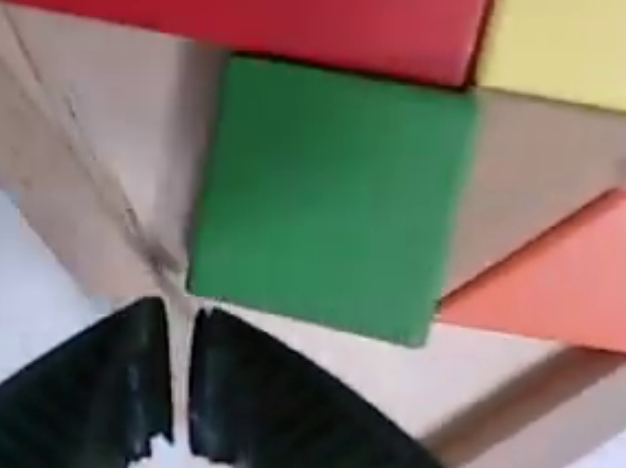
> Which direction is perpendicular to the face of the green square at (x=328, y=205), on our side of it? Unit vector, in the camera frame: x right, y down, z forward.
[0.01, 0.27, -0.96]
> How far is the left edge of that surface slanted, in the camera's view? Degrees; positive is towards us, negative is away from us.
1
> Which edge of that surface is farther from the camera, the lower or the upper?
lower
